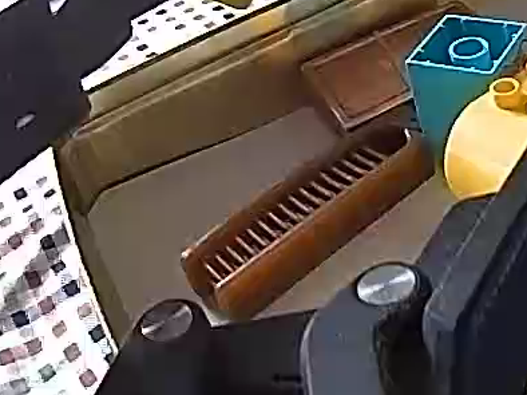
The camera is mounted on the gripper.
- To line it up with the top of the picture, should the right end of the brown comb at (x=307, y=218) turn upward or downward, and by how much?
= Turn it 35 degrees downward
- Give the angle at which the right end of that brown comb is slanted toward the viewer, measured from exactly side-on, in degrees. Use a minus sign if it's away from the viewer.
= -20
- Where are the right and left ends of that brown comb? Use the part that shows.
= (x=419, y=140) and (x=198, y=296)
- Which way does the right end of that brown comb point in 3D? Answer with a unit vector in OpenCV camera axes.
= [0.80, -0.51, 0.31]
